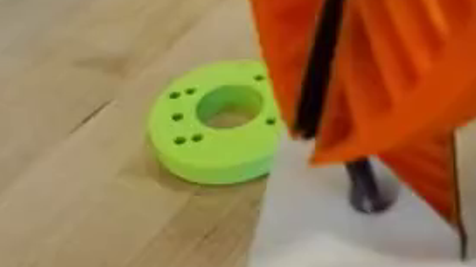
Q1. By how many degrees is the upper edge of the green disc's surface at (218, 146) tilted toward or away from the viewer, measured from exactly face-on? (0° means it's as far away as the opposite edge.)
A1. 43° away from the viewer

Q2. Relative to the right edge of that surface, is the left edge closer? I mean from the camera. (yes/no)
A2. no

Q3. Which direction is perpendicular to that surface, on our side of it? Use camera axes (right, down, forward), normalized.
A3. (-0.15, -0.69, -0.71)

